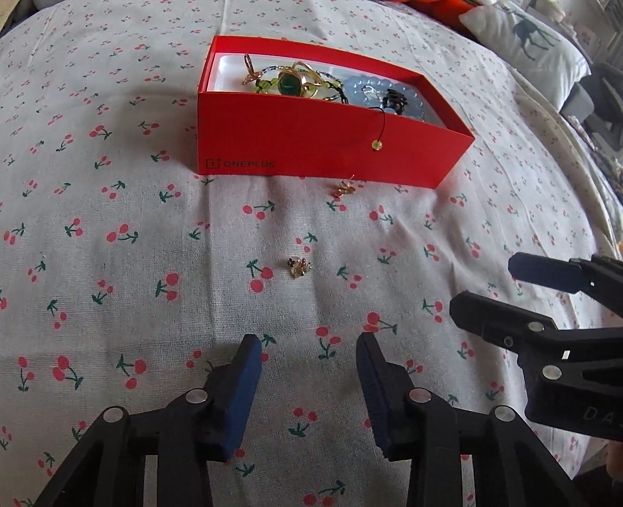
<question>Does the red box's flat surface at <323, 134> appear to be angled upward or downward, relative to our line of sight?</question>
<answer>downward</answer>
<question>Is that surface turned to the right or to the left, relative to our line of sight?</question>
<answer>to the right</answer>
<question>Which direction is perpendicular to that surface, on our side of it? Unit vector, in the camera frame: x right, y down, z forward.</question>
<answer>(0.17, 0.87, -0.47)</answer>
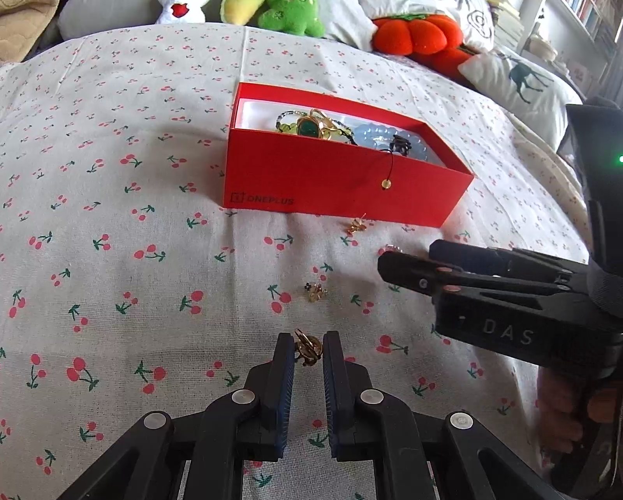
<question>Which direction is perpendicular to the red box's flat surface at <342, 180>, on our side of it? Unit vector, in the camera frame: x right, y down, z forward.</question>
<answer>(0.15, 0.75, -0.64)</answer>
